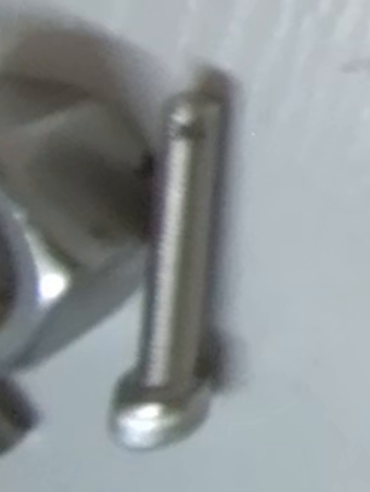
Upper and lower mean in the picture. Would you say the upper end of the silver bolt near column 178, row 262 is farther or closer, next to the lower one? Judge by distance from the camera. closer
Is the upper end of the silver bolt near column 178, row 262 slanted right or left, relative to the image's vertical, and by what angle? right by 6°
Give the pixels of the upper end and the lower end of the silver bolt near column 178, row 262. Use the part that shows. column 194, row 91 and column 159, row 448
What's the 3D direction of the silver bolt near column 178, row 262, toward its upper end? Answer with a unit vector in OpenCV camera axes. [0.00, -0.85, -0.52]
